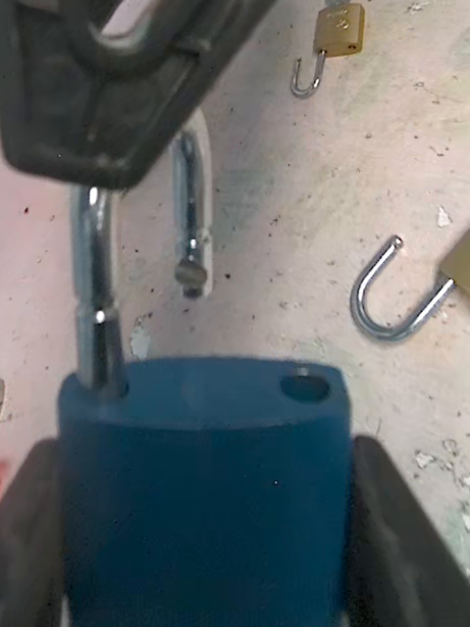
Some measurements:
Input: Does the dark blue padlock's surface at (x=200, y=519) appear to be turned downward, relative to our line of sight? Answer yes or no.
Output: yes
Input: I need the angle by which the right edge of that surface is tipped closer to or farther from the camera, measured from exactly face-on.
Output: closer to the camera by 5°
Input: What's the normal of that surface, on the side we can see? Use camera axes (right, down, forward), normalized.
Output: x=-0.02, y=0.43, z=-0.90
